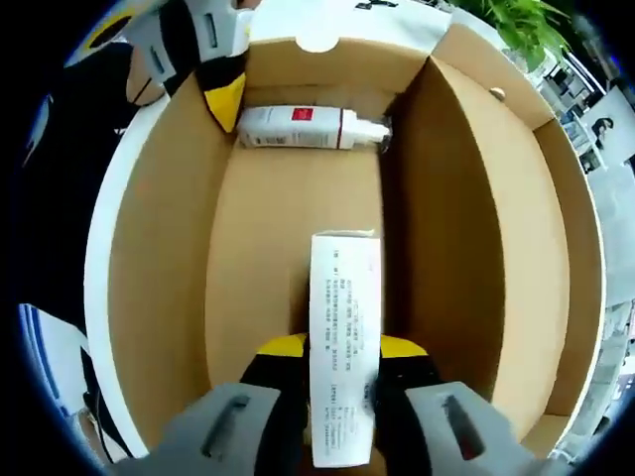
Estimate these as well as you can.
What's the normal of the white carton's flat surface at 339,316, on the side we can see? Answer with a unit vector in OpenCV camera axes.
(-0.08, -0.21, -0.98)

